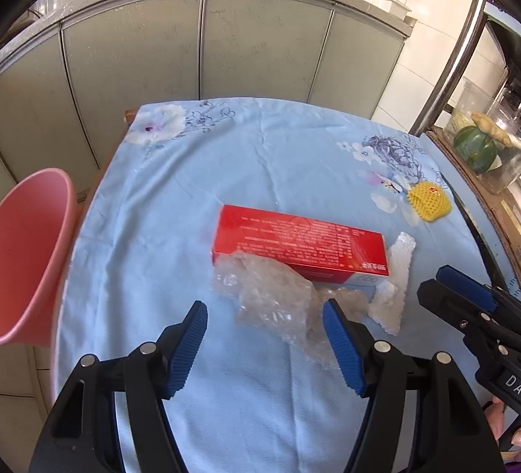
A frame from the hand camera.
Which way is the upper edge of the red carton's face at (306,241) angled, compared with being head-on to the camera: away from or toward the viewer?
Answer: away
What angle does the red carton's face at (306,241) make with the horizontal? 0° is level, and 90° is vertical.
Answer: 3°
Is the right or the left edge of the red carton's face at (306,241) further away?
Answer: right
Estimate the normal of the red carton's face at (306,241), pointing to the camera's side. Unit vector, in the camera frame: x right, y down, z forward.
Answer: [0.15, -0.49, -0.86]
